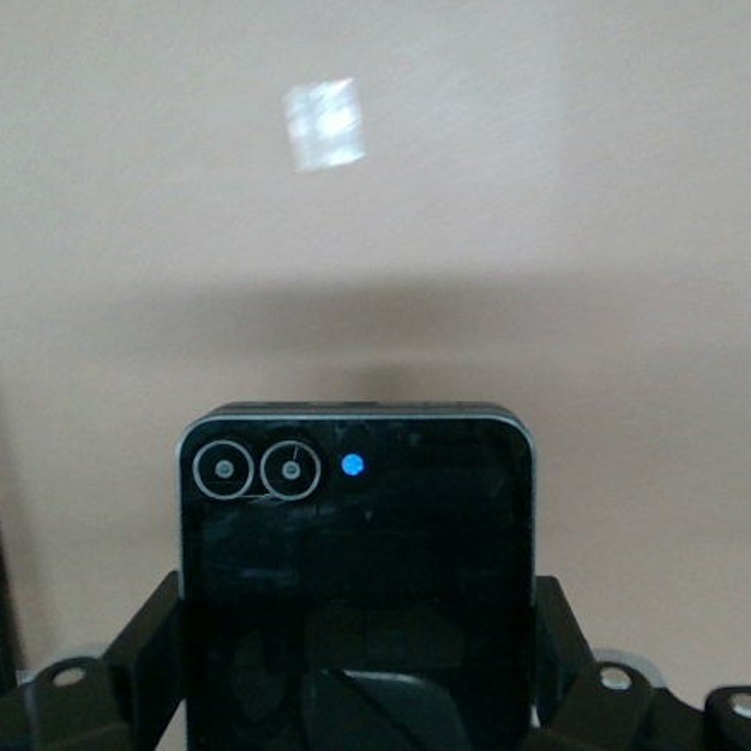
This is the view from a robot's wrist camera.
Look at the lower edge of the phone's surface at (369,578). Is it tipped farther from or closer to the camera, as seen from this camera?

farther

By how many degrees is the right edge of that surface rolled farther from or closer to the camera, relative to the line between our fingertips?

1° farther

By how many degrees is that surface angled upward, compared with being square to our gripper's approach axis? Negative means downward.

3

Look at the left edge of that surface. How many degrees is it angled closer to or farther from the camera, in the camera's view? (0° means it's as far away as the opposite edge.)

3° farther

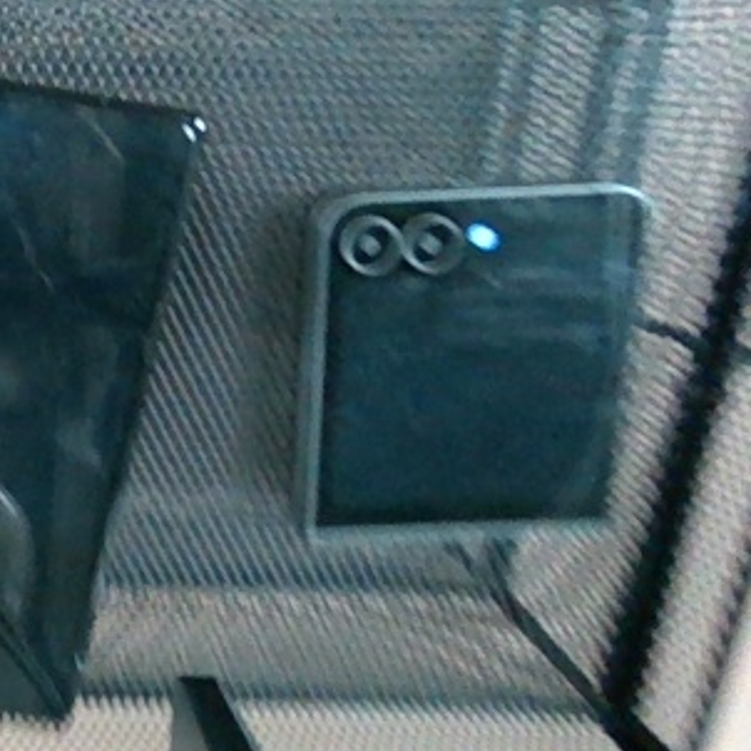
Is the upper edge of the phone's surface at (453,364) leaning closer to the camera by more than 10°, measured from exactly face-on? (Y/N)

Y

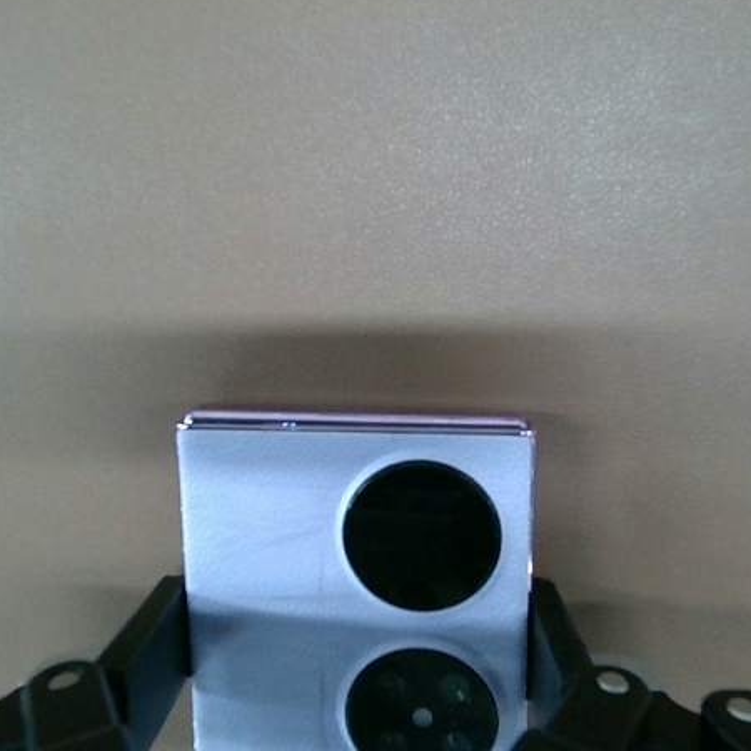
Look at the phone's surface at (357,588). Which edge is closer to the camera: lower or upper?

upper

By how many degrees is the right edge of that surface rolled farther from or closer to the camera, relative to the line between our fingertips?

6° closer

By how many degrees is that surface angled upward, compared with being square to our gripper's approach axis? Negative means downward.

-2

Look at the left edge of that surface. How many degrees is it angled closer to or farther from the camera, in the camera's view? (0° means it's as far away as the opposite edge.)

10° farther

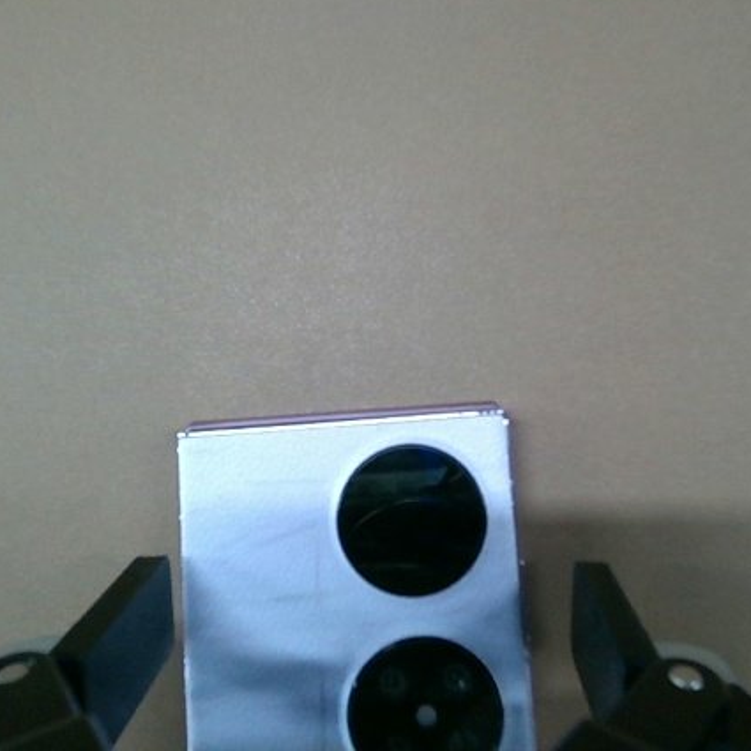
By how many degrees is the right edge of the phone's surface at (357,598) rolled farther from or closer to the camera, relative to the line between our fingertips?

4° closer

